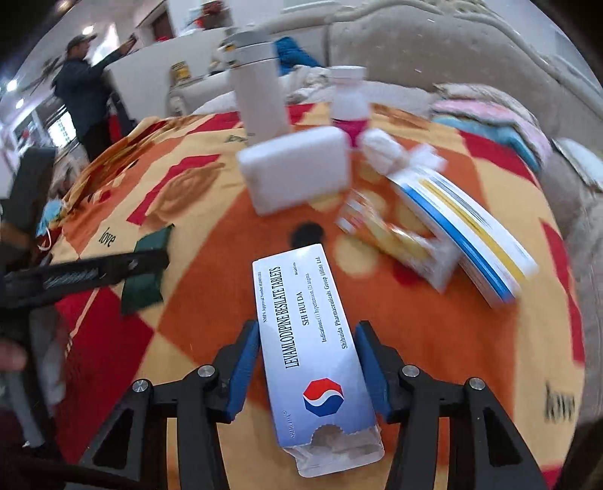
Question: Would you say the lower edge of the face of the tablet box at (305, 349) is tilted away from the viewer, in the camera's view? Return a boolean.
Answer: False

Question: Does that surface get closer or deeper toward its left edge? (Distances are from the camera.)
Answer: Deeper.

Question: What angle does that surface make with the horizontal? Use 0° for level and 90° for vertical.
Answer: 3°.

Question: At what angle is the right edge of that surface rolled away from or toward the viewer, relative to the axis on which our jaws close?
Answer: Toward by 9°.

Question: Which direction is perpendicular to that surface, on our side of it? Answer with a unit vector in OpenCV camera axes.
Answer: (-0.17, -0.68, -0.71)

